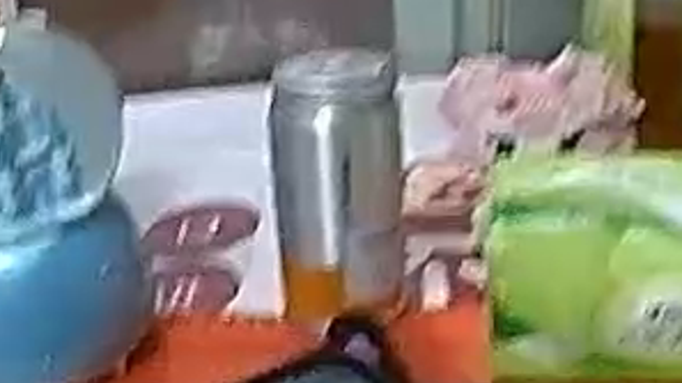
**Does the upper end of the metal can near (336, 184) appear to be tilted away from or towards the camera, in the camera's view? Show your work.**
Ends: upper (331, 49); lower (343, 320)
Axis, lower to upper (right, down, forward): x=-0.06, y=-0.96, z=-0.27
Result: towards the camera

